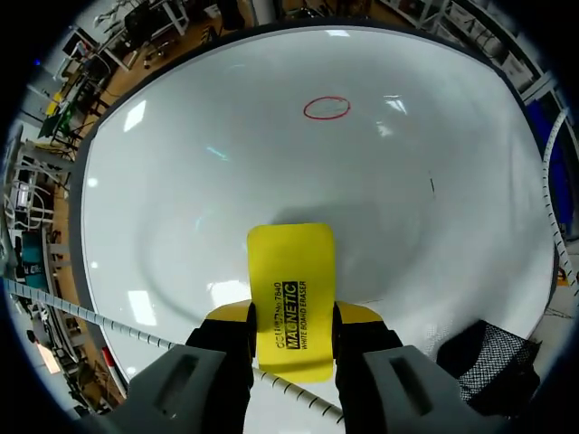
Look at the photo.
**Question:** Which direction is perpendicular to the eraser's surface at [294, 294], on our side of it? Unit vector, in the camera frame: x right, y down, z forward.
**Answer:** (-0.06, -0.16, -0.99)

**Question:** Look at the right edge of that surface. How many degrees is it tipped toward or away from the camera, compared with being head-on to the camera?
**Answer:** toward by 2°

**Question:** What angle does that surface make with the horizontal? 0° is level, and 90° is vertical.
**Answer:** 4°

